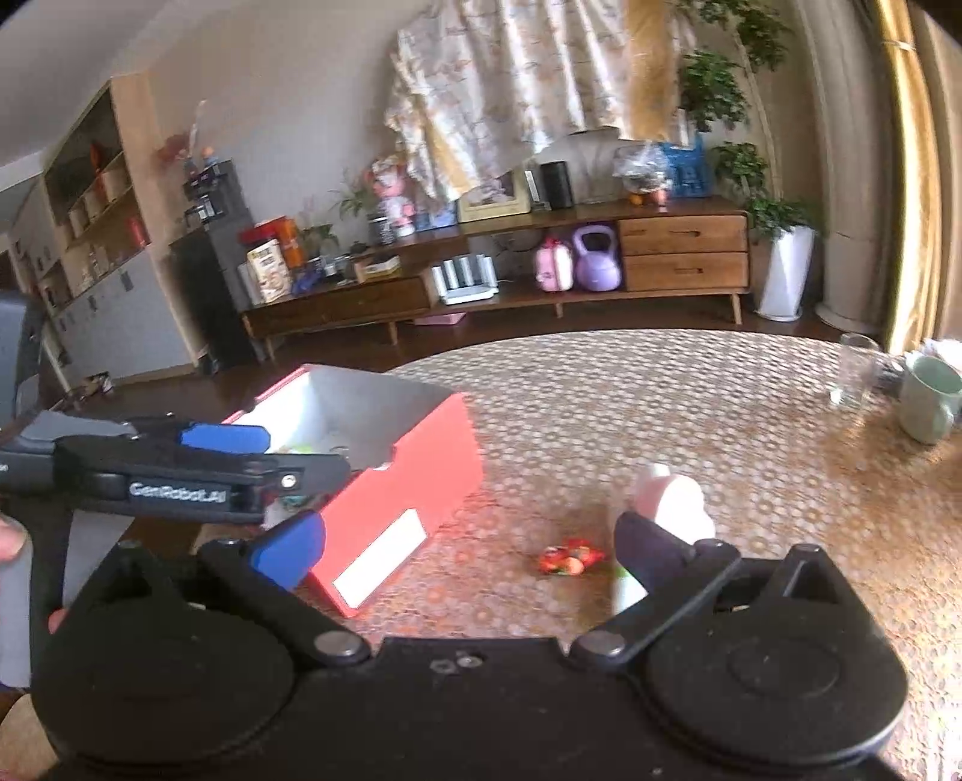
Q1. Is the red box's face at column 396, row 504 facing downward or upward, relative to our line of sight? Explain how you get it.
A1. Normal (right, down, forward): [0.79, 0.14, -0.60]
Result: Downward.

